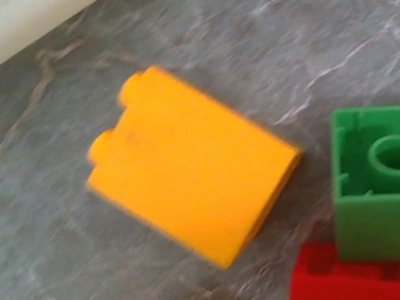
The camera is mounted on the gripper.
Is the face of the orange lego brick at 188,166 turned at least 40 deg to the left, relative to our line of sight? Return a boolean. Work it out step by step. Normal (right, down, forward): (-0.32, 0.02, -0.95)
Result: False
